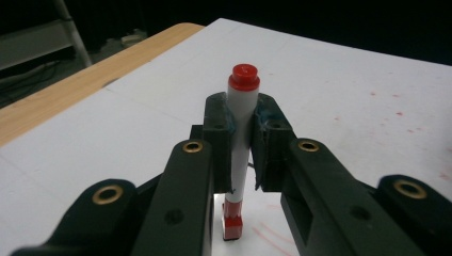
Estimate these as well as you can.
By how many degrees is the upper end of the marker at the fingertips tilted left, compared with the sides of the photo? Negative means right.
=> -5
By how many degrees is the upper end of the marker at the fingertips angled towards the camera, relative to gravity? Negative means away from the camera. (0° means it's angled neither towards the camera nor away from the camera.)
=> -15
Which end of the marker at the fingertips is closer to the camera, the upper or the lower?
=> Upper
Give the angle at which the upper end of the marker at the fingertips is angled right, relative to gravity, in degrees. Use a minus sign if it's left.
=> 0
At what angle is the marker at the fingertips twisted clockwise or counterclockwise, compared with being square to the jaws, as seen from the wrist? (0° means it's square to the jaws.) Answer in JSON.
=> {"direction": "clockwise", "degrees": 2}
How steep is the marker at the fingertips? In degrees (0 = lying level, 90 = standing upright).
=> 75 degrees
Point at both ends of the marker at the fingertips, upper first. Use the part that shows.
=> (246, 64) and (232, 240)
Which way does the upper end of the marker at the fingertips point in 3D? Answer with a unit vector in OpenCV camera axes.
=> x=0.04, y=-0.88, z=-0.48
